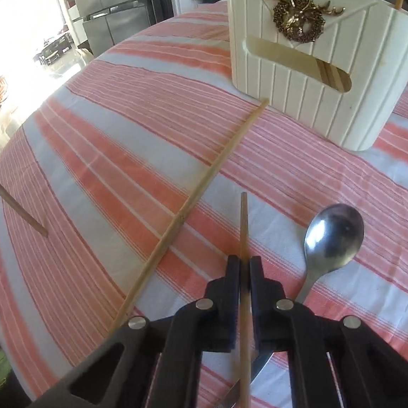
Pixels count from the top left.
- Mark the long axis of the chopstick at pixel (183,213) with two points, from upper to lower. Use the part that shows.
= (267,99) and (111,334)
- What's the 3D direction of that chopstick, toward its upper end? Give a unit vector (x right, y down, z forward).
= x=0.53, y=-0.80, z=0.29
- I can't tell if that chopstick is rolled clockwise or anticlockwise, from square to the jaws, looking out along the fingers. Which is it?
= Clockwise.
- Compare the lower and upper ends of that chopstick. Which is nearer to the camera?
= The lower end.
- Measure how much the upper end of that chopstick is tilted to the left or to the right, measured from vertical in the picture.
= To the right by 34°.
